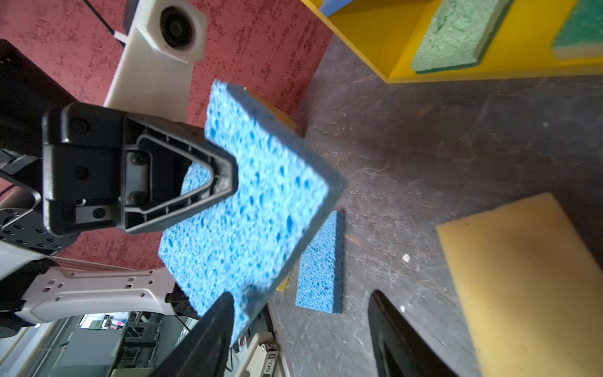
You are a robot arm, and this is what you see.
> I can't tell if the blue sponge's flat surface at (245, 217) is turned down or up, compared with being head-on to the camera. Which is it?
Down.
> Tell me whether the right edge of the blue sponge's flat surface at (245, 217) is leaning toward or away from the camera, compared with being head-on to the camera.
Toward.
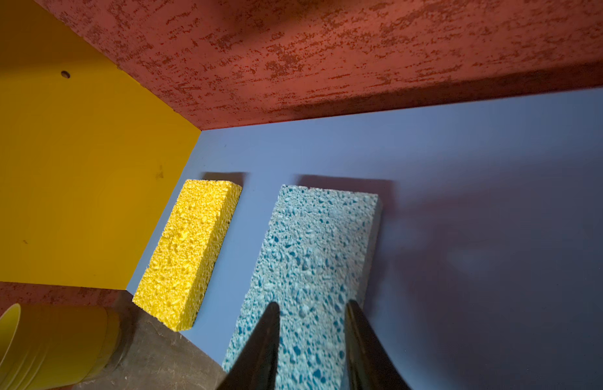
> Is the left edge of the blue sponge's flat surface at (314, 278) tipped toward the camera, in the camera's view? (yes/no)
No.
